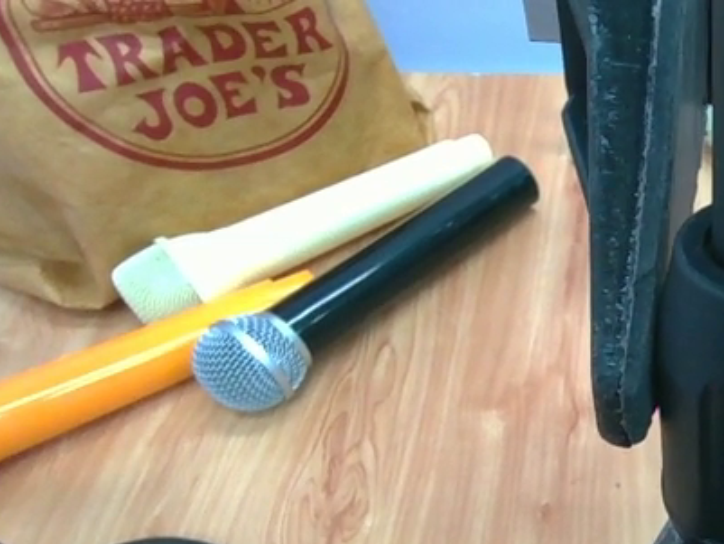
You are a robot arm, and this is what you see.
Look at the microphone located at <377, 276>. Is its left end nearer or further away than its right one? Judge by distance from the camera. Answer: nearer
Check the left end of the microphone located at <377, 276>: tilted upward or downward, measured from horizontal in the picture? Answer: downward
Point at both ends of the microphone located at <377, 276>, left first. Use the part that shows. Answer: <210, 395> and <528, 169>
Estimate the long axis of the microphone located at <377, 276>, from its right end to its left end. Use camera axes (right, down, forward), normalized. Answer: (-0.72, 0.56, -0.40)
